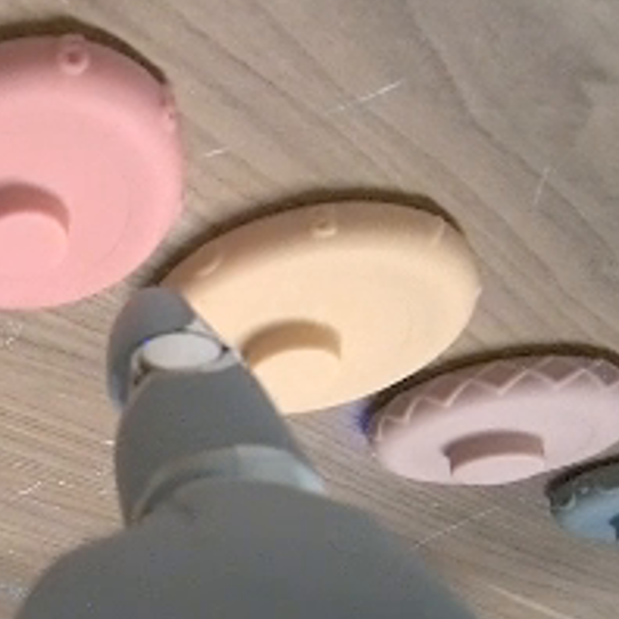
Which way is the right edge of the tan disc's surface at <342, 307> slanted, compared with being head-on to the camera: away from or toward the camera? Away.
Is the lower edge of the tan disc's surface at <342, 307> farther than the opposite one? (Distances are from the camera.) Yes.
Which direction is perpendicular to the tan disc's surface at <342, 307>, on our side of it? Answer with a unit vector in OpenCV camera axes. x=0.12, y=0.81, z=-0.57
